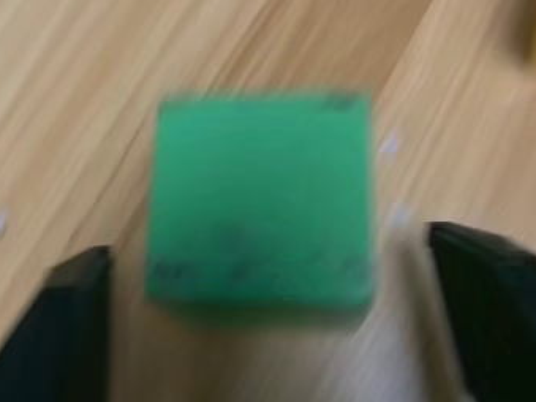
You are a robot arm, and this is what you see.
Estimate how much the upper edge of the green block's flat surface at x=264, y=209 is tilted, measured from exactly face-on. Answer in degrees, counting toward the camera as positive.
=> -16
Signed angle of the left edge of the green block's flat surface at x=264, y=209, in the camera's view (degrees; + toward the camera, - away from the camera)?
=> -3
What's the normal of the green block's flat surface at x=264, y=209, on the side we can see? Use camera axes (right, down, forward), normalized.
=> x=-0.05, y=-0.29, z=-0.96
